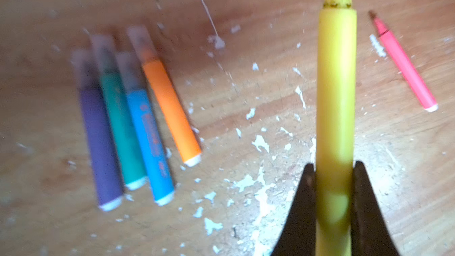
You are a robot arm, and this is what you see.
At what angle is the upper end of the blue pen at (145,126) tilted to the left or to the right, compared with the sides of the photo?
To the left by 15 deg.
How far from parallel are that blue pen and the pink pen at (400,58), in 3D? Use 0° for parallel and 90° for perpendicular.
13 deg.
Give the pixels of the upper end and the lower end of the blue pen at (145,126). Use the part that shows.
(125,51) and (166,203)
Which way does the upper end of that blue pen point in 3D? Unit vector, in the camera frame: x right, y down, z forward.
(-0.35, -0.94, -0.06)
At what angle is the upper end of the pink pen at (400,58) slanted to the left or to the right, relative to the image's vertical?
To the left by 33 deg.
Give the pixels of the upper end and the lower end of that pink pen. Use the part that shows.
(370,11) and (434,111)
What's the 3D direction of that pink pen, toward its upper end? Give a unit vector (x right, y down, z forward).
(-0.54, -0.84, 0.02)
